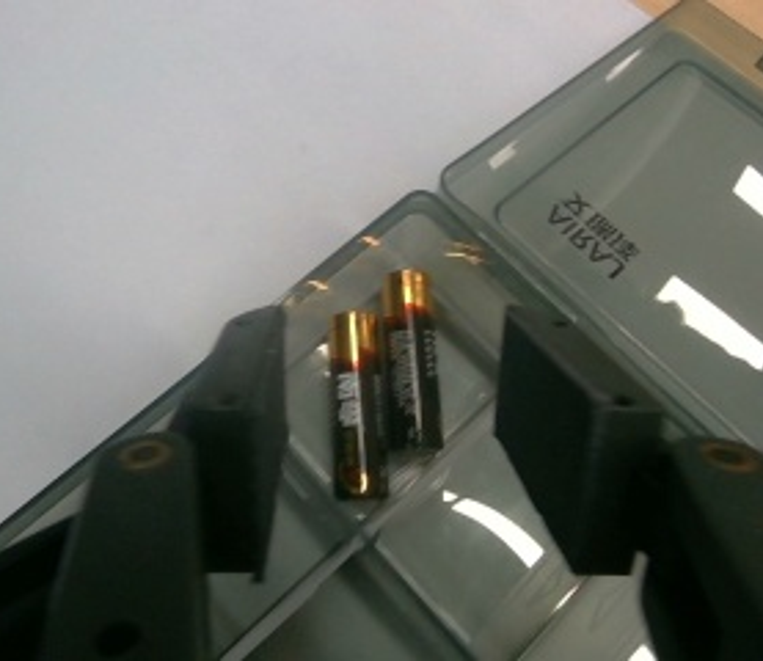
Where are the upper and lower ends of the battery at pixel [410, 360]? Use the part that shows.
[403, 270] and [417, 451]

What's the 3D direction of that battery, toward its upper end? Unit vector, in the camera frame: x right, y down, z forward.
[-0.06, -0.96, 0.25]

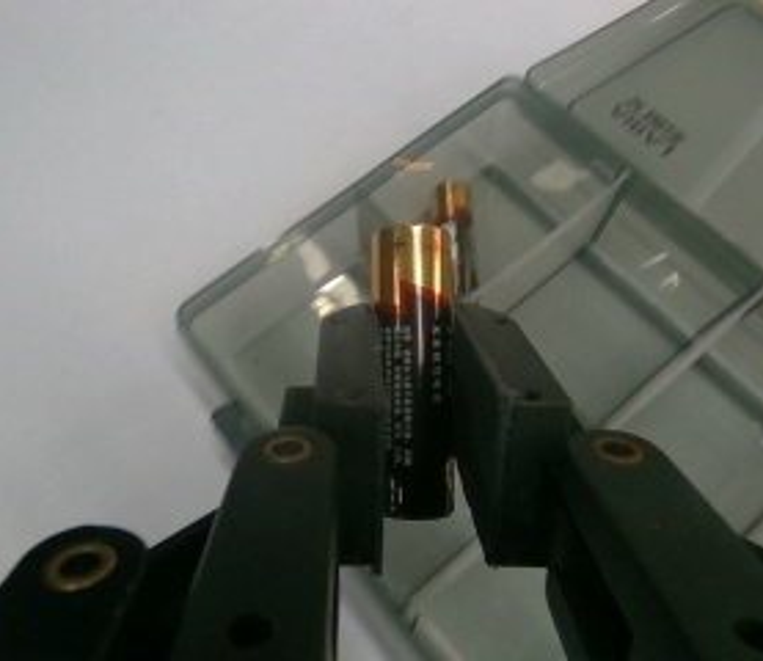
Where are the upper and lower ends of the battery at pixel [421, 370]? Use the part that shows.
[417, 226] and [424, 519]

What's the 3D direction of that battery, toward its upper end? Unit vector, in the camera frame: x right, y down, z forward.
[-0.02, -1.00, 0.09]

